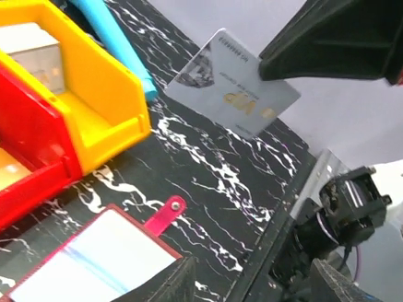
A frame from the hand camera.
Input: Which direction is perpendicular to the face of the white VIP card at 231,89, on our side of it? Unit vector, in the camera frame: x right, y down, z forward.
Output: (0.17, 0.72, -0.67)
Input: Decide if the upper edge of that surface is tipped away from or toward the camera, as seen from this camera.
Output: toward the camera
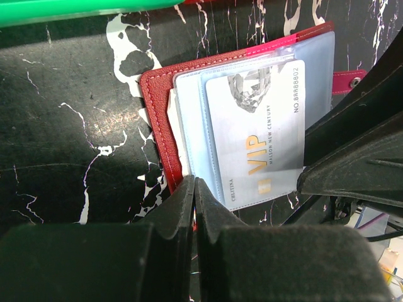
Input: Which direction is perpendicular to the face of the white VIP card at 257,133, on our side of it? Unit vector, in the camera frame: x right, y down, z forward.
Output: (0.20, 0.44, -0.88)
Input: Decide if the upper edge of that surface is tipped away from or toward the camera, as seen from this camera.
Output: toward the camera
